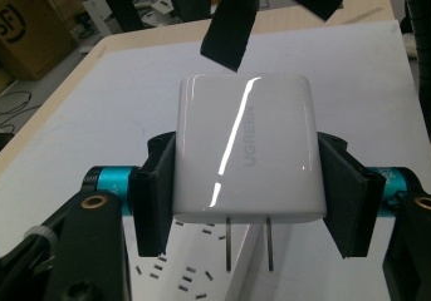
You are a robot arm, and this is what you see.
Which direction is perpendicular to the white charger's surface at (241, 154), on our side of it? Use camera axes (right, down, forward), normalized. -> [-0.06, -0.35, -0.93]
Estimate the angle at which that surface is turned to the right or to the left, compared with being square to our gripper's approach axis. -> left by 3°
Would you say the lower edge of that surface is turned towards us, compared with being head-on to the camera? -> yes
